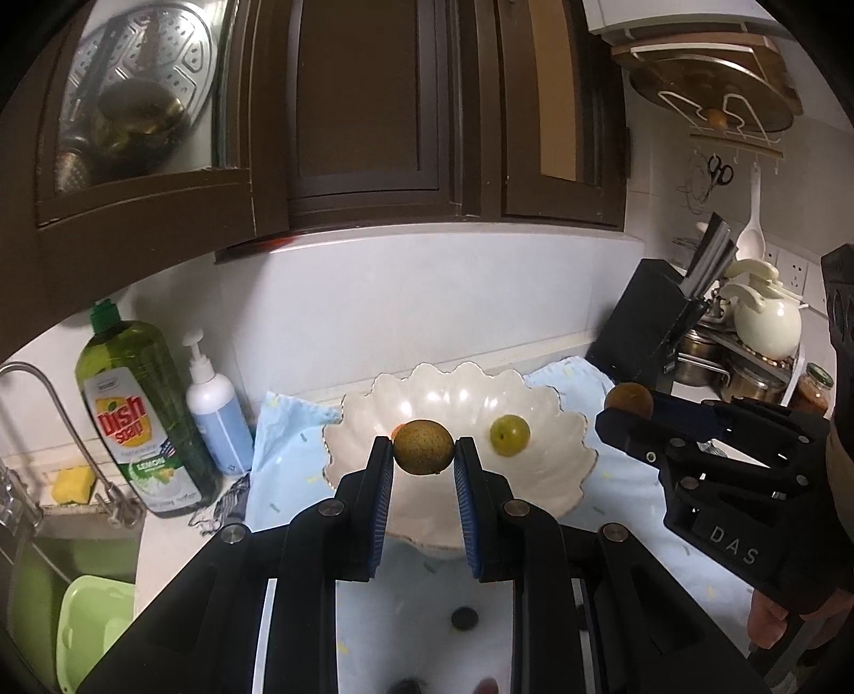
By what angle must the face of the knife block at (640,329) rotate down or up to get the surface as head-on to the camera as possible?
Turn it up by 11 degrees
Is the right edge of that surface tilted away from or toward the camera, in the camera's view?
Toward the camera
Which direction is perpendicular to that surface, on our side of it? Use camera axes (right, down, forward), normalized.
[-0.91, 0.21, -0.36]
